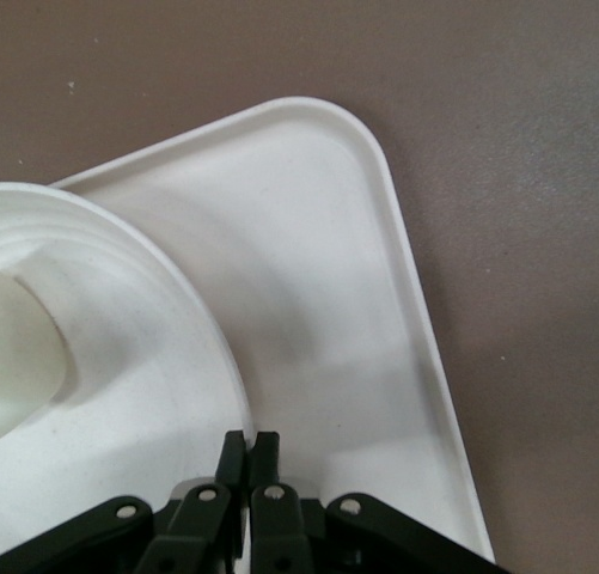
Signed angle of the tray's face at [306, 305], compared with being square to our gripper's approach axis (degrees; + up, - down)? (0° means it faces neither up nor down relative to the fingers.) 2
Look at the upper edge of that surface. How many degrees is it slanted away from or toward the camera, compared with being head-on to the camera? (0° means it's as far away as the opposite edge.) 7 deg toward
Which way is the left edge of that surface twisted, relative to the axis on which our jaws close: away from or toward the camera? Away
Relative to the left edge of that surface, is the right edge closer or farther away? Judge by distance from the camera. Closer
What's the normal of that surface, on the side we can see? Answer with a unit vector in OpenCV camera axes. (-0.18, 0.08, -0.98)
